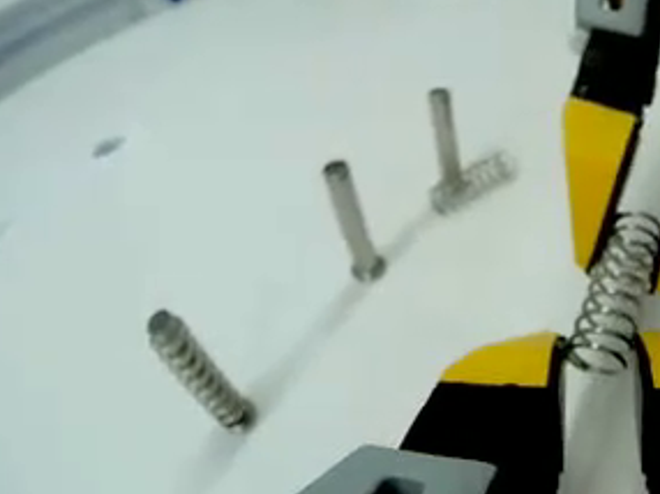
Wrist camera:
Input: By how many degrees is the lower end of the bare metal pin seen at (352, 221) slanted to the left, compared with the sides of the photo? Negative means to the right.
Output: -19
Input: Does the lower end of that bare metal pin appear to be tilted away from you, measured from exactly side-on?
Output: yes
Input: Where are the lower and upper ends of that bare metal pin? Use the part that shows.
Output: (373, 280) and (333, 162)
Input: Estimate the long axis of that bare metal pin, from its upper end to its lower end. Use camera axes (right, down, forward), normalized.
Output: (0.28, 0.73, 0.63)
